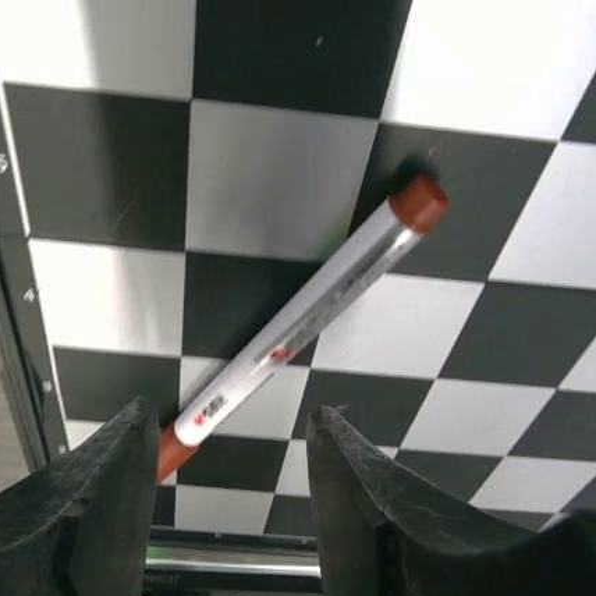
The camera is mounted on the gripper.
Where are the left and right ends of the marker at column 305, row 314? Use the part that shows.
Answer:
column 177, row 441 and column 440, row 181
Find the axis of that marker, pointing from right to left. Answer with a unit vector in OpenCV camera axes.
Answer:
(-0.59, 0.61, 0.52)
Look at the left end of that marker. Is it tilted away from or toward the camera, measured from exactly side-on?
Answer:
away from the camera
